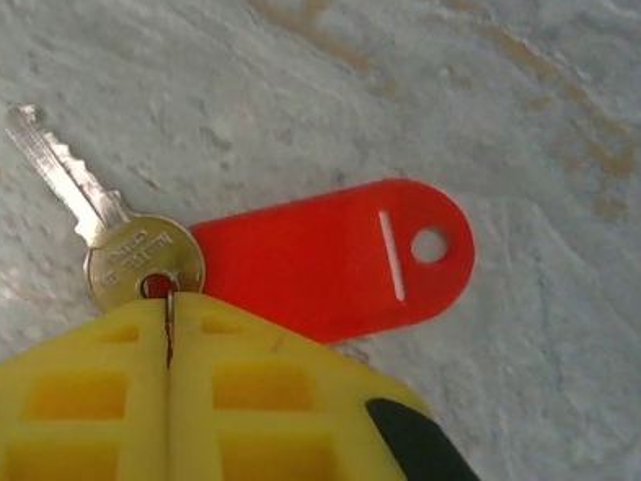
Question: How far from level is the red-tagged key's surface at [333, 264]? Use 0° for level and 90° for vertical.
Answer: 3 degrees.

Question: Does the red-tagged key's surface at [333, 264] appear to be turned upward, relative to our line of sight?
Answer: No.

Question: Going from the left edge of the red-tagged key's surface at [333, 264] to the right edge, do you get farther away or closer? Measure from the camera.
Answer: Farther away.

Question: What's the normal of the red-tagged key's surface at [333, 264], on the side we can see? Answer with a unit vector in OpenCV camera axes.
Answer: [0.19, 0.26, -0.95]

